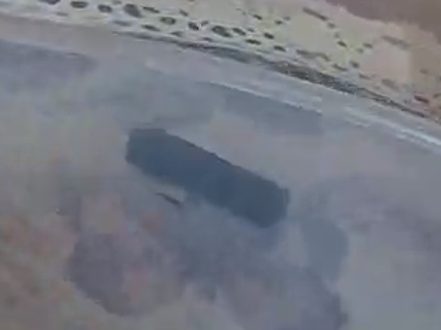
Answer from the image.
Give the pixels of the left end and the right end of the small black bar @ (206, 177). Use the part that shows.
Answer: (126, 141) and (285, 216)
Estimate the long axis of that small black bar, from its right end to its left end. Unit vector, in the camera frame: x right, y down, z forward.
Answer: (-0.91, -0.41, -0.11)
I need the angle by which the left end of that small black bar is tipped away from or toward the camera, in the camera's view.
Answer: 6° toward
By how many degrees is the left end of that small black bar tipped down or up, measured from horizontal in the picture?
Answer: 25° up
